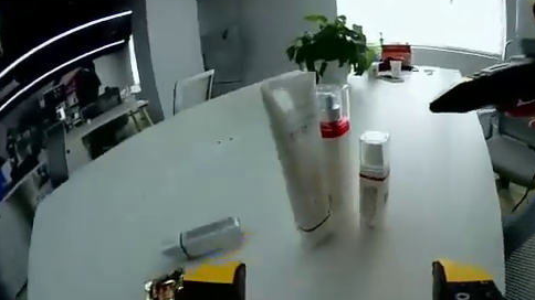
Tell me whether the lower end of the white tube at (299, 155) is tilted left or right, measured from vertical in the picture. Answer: Right.
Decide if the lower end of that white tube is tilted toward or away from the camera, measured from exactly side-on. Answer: Away.
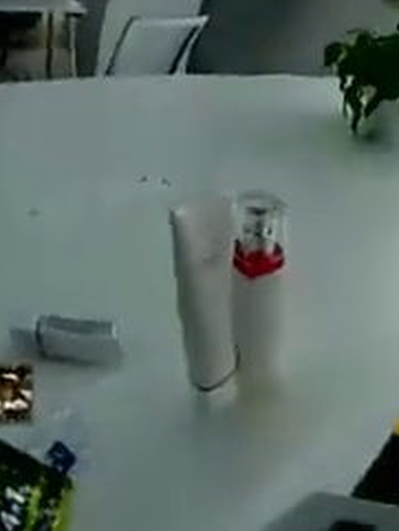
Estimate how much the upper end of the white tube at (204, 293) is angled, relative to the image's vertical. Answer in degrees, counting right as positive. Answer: -4
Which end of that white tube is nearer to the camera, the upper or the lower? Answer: Upper.
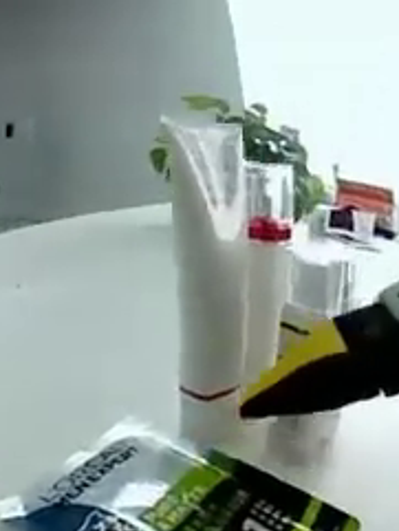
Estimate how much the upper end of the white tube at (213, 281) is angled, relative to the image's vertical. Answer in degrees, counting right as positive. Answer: -1
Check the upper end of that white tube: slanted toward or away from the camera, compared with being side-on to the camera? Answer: Toward.
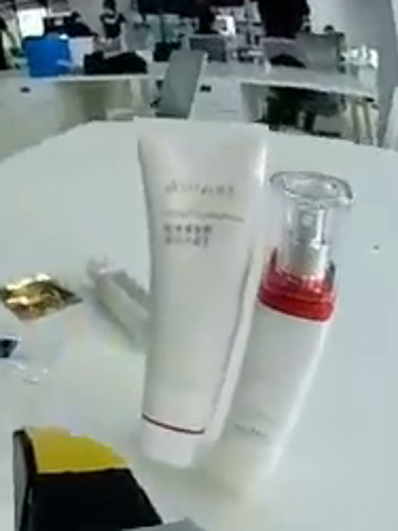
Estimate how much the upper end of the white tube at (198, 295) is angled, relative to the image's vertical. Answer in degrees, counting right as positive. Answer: 5
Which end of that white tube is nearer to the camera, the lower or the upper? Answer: Upper.
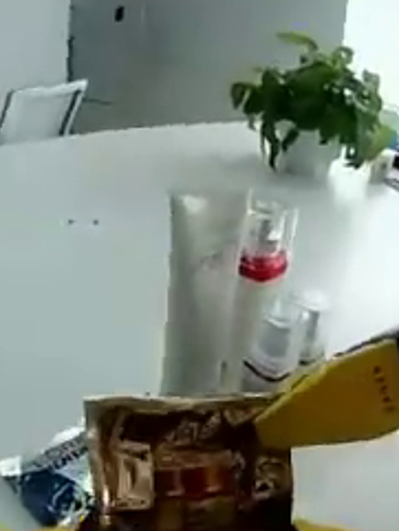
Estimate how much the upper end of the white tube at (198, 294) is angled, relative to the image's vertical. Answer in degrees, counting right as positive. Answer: 5
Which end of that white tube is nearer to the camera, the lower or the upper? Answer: Upper.
